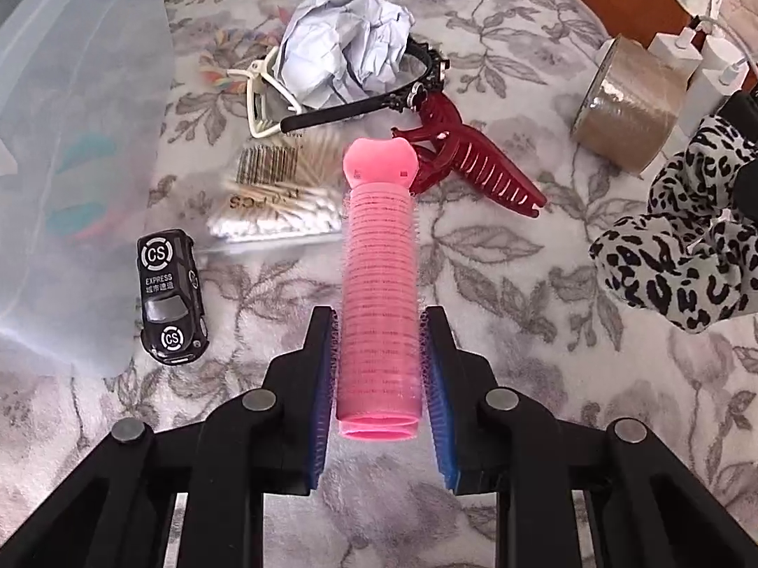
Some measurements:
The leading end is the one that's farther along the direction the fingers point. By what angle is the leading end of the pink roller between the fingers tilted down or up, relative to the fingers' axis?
32 deg up

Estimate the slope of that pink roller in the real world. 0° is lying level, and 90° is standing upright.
11 deg

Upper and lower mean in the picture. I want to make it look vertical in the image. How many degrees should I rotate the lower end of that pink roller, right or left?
0 deg

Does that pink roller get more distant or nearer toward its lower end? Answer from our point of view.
nearer

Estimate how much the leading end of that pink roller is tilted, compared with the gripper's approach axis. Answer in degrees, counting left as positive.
-1

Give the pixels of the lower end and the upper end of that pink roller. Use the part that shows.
(x=380, y=440) and (x=379, y=138)

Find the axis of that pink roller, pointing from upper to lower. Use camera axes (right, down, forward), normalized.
(0.00, 0.84, -0.54)

